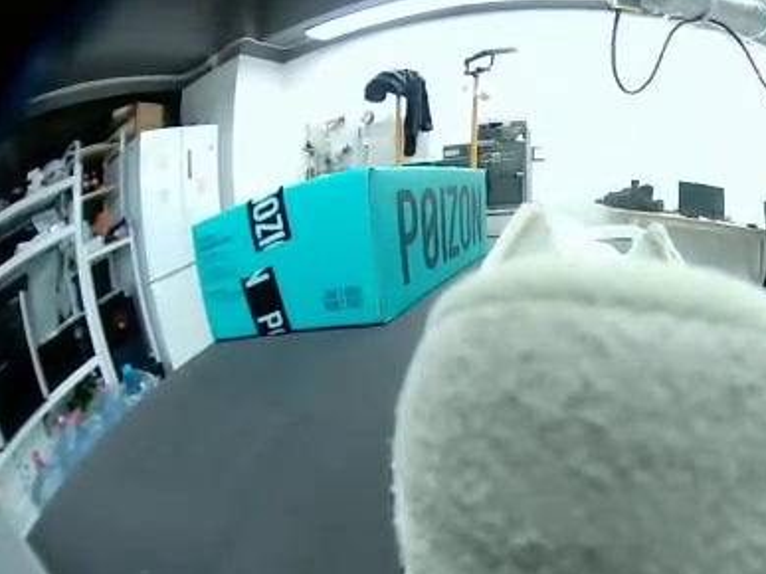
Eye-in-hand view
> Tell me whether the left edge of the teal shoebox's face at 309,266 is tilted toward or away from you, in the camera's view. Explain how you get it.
Normal (right, down, forward): (-0.44, 0.27, -0.86)
Result: away
